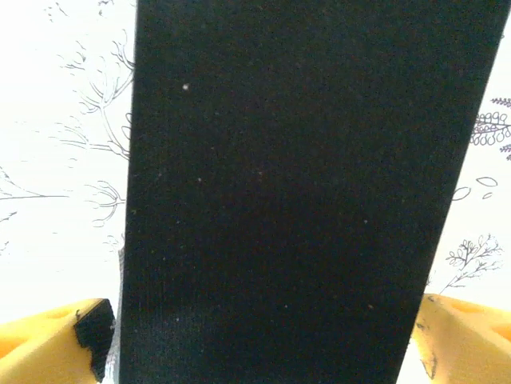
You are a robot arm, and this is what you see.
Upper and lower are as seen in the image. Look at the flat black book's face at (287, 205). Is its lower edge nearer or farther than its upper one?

farther

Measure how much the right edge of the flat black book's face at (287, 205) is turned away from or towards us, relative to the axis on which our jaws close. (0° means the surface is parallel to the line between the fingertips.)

towards by 1 degree

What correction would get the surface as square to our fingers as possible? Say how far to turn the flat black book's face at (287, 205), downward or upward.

turn it down by 9 degrees

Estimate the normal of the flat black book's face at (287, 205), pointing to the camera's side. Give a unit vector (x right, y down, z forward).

x=-0.02, y=0.27, z=-0.96

